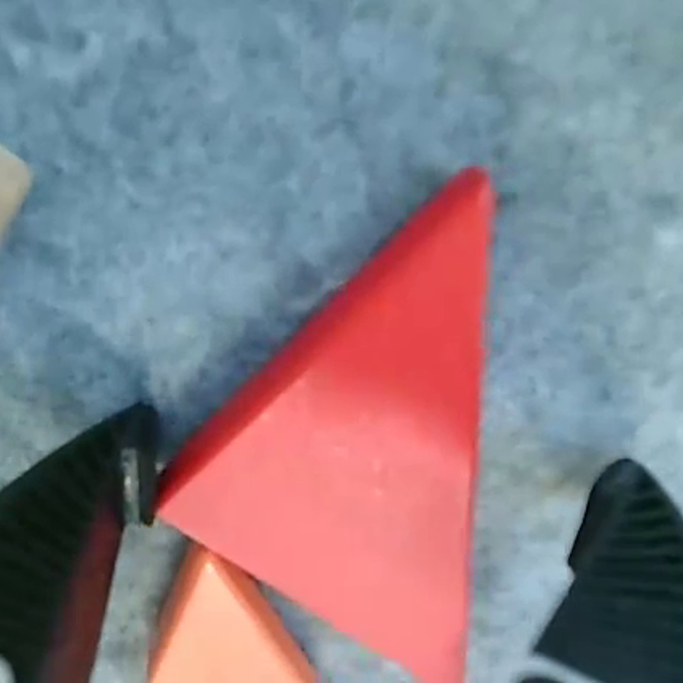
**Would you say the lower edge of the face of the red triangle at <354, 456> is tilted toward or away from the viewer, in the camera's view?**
away

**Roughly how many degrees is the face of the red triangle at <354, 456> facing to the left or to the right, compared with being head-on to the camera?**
7 degrees right

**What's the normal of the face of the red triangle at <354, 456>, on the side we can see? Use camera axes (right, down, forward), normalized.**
(0.09, 0.50, -0.86)

